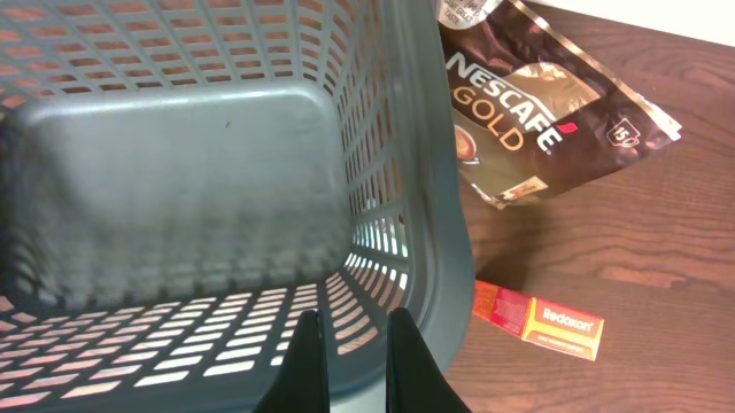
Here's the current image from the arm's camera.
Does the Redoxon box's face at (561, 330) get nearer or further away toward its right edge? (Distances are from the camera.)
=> Further away
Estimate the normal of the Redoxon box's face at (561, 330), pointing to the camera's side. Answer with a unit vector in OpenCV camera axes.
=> [0.10, -0.07, -0.99]
